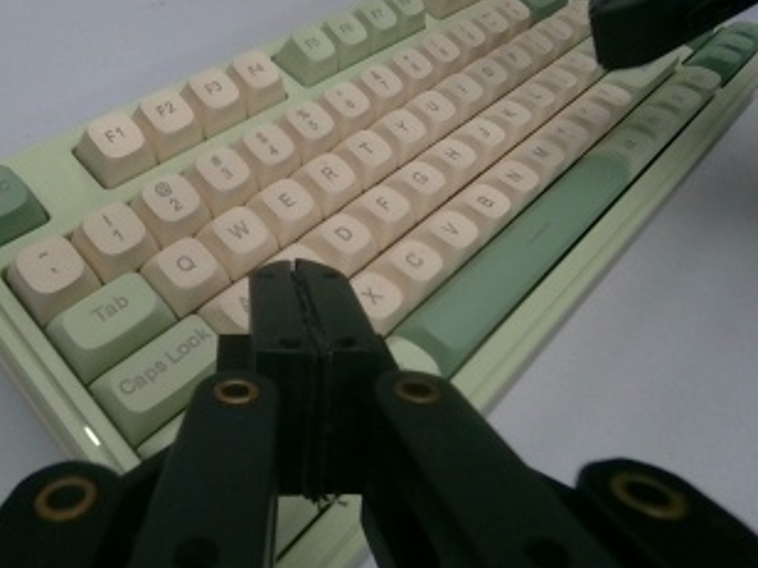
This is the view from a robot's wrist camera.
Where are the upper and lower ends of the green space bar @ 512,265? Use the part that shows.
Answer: 617,156 and 421,359
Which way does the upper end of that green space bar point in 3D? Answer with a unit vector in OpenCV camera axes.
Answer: x=0.59, y=-0.53, z=0.61
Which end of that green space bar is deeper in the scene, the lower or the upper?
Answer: Upper
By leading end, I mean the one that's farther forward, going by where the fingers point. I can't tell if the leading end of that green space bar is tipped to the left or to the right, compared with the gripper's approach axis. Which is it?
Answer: Right
